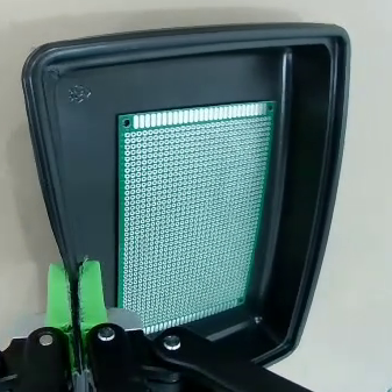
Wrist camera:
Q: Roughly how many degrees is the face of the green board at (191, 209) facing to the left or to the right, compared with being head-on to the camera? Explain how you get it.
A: Normal (right, down, forward): [0.45, 0.41, -0.79]
Result: 29° to the right.
